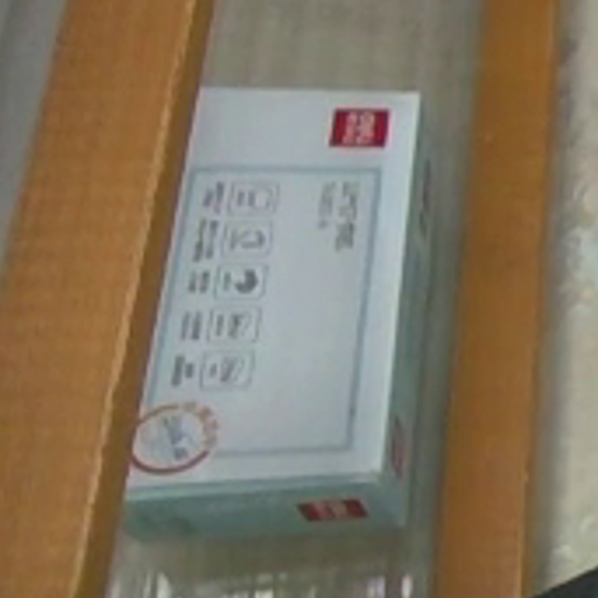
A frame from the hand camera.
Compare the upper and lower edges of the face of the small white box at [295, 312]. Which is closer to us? Lower
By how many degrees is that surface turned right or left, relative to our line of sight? Left by 14°
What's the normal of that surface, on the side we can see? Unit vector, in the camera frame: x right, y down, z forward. x=-0.22, y=-0.47, z=-0.86
